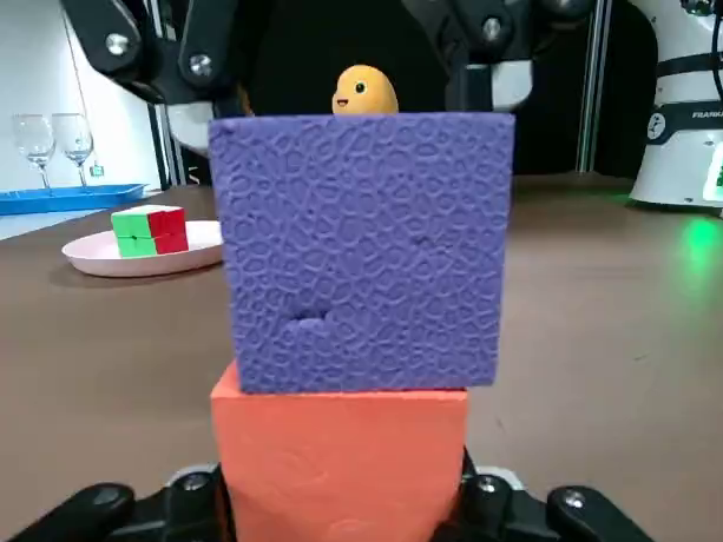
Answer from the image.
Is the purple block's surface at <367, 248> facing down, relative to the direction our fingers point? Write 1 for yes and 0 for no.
1
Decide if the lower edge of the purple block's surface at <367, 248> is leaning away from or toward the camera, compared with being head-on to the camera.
away
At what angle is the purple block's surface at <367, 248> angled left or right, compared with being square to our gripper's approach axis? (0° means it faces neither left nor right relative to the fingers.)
right by 1°
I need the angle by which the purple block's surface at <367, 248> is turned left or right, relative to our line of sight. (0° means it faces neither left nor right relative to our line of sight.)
left by 1°
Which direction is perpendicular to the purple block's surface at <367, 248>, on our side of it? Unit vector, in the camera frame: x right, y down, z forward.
(-0.04, 0.27, -0.96)
